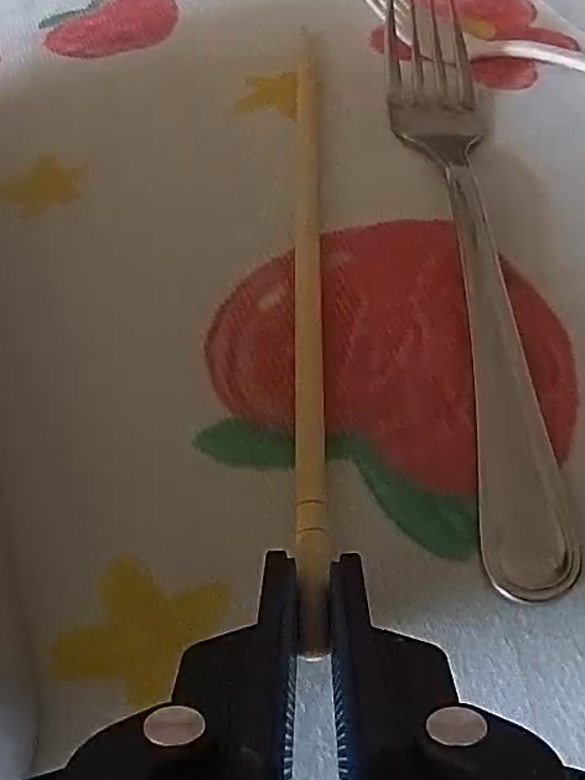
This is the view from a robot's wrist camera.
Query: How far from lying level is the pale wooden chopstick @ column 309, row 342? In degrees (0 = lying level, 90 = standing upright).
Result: 1 degree
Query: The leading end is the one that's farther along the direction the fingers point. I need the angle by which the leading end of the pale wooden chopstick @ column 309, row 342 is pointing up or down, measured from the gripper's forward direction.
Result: up by 41 degrees
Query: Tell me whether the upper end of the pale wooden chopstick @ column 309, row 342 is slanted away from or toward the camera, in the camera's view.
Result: away from the camera
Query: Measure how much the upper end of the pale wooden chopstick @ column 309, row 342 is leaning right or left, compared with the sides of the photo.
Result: left by 1 degree
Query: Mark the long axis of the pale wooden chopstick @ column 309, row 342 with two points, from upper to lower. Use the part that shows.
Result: column 305, row 30 and column 312, row 655
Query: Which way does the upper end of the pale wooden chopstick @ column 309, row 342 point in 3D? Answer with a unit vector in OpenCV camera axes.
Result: x=0.00, y=-0.83, z=0.55
